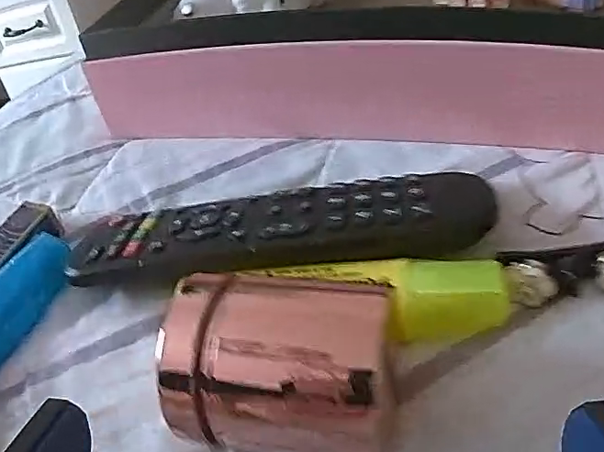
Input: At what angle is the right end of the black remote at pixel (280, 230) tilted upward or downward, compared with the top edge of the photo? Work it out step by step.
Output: Ends: right (496, 206); left (64, 257)
Result: Up by 7 deg.
